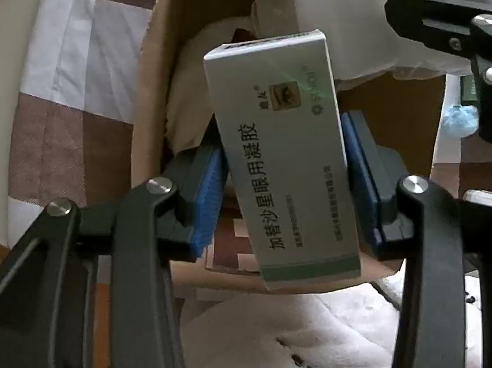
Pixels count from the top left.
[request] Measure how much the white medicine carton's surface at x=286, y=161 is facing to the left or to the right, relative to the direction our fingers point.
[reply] Left by 2 degrees.
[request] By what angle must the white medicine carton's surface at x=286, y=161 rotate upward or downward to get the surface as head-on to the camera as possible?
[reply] Turn it up by 24 degrees.
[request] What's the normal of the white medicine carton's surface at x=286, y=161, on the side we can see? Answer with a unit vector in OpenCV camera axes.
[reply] (-0.15, 0.46, -0.88)
